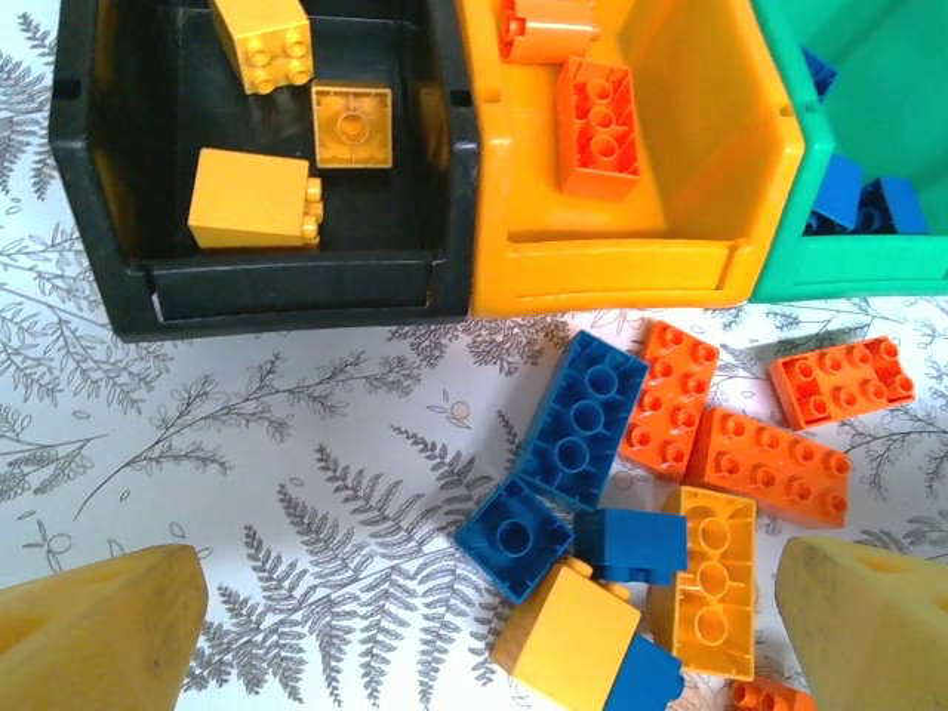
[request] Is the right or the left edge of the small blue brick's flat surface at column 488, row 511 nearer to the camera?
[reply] The left edge.
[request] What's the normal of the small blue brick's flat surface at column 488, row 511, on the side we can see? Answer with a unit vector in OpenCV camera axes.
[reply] (0.23, -0.31, -0.92)
